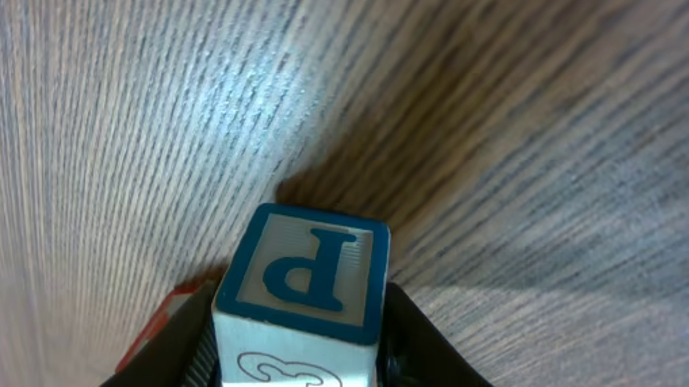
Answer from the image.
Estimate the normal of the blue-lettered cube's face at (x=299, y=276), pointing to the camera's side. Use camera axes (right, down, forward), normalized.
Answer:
(0.02, -0.68, -0.73)
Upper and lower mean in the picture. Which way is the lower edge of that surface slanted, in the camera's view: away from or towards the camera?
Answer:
towards the camera
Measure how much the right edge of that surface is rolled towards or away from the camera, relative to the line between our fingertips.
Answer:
towards the camera by 3°
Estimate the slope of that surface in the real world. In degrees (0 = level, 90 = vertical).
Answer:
84°
